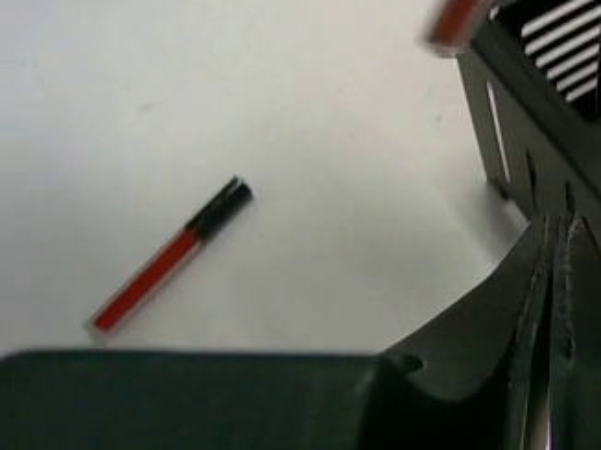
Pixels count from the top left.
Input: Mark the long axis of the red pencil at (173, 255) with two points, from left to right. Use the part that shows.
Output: (92, 333) and (246, 185)
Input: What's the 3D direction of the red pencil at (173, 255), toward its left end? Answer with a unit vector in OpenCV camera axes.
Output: [-0.67, 0.73, -0.14]
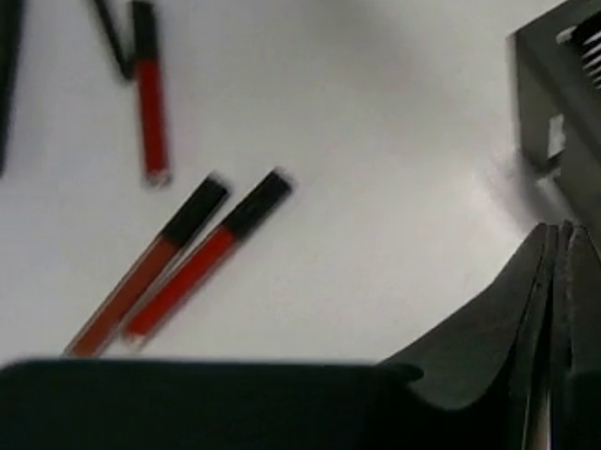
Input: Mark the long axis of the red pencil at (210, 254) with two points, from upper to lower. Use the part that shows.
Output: (286, 176) and (126, 340)
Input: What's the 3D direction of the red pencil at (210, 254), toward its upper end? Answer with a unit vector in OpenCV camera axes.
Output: [0.66, -0.74, -0.08]
